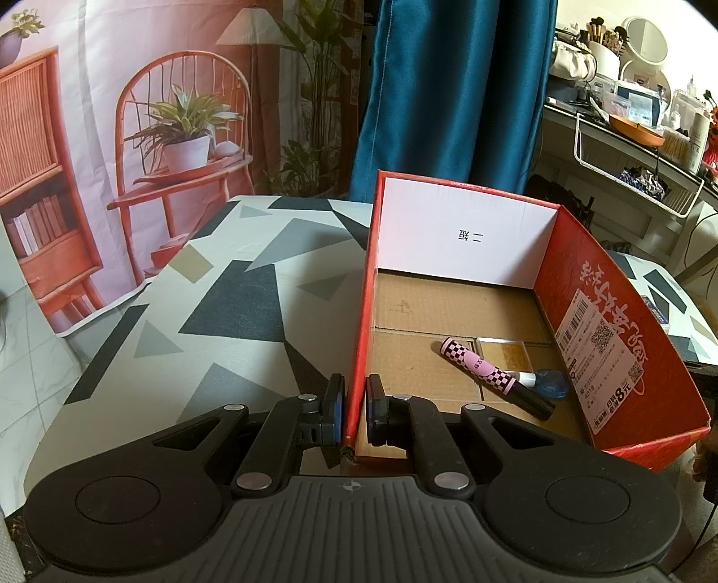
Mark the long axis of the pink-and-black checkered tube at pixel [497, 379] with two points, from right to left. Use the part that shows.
[550, 416] and [443, 342]
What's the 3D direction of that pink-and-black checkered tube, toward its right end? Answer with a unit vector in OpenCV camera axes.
x=0.72, y=0.49, z=-0.49
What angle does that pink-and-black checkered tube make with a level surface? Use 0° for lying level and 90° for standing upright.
2 degrees
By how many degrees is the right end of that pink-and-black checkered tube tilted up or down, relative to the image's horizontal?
35 degrees down
